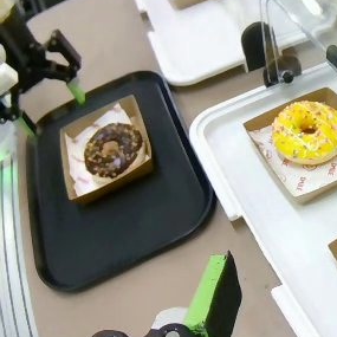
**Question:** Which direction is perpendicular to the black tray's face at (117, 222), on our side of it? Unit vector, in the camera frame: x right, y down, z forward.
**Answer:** (-0.34, -0.60, -0.72)

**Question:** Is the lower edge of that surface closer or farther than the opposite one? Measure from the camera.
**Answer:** closer

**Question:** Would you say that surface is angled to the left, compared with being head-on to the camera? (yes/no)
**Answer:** yes

